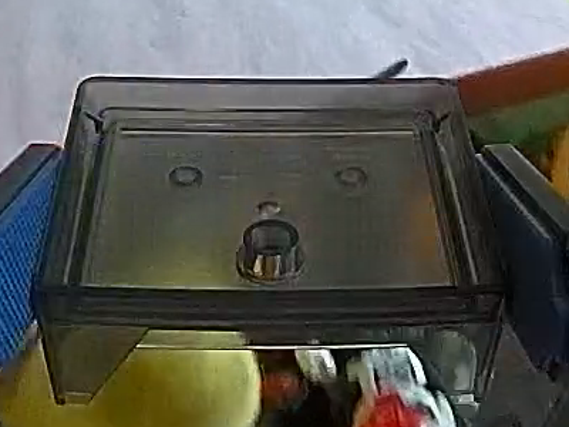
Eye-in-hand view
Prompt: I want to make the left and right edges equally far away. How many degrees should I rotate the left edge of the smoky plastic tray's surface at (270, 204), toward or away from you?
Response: Turn it 1 deg toward me.

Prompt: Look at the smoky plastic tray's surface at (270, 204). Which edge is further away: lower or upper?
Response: Upper.

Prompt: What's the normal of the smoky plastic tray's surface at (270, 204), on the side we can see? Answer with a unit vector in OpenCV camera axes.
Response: x=-0.01, y=-0.66, z=-0.75

